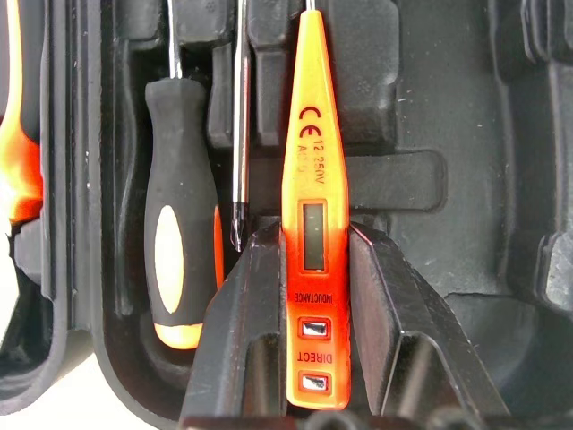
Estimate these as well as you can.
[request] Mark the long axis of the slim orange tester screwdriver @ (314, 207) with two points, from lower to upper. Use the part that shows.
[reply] (317, 408) and (310, 0)
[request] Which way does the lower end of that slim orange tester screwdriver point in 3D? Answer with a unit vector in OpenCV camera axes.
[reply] x=0.01, y=0.99, z=-0.11
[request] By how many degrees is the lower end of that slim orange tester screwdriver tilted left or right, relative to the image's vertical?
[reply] 1° right
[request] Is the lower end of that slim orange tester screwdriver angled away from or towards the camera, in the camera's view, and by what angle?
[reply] 10° towards the camera
